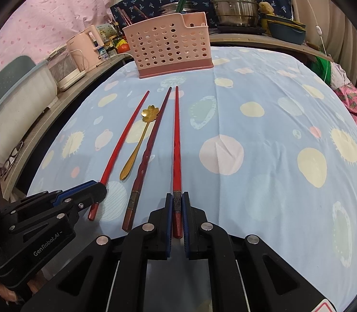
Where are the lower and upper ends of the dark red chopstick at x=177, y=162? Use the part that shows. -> x=177, y=238 and x=177, y=86
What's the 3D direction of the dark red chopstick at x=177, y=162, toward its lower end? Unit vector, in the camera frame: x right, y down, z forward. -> [0.01, 0.78, -0.63]
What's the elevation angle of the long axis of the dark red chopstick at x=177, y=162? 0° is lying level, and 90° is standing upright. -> 1 degree
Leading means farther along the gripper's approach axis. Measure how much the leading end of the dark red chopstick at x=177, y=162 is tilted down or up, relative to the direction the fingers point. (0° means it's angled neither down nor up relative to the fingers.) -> up by 38 degrees
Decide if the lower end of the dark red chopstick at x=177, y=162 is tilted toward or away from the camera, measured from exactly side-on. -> toward the camera
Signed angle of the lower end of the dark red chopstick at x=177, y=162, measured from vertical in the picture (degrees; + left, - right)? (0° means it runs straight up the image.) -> 0
